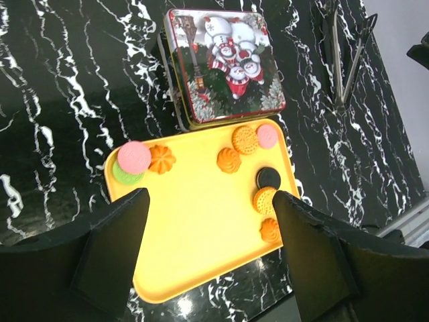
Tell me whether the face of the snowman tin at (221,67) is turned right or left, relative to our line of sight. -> Right
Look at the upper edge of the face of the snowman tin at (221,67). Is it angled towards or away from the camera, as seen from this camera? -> Away from the camera
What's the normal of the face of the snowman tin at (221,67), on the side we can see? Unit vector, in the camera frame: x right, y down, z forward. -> [0.41, -0.12, -0.90]
